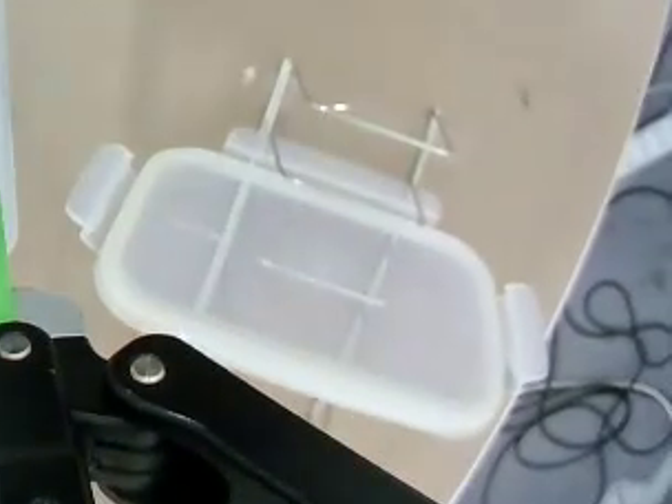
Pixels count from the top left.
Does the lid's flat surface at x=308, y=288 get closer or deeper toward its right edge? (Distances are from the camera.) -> deeper
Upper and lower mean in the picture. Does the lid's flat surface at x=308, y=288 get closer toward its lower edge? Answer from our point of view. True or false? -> true
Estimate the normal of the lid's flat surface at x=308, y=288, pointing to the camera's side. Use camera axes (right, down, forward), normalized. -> (0.37, -0.77, -0.52)
